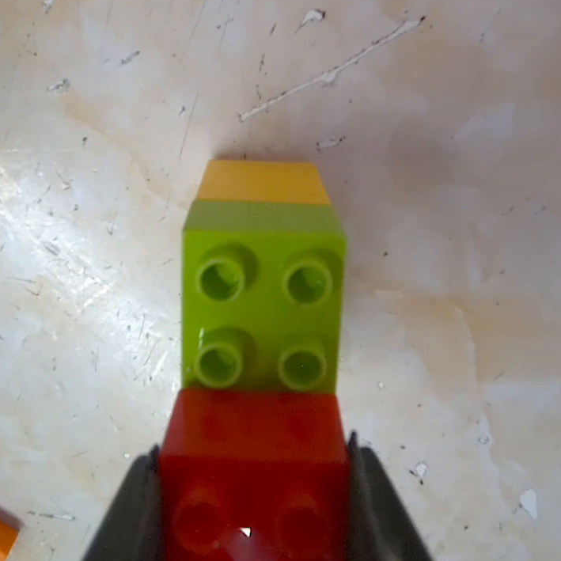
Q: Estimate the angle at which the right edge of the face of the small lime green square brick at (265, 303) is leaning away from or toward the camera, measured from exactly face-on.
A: Away by 1 deg.
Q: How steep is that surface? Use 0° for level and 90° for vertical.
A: 6 deg.
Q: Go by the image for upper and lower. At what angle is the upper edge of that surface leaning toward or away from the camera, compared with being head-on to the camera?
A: Toward by 17 deg.
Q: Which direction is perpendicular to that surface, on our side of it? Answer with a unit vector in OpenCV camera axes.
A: x=0.05, y=0.26, z=-0.97
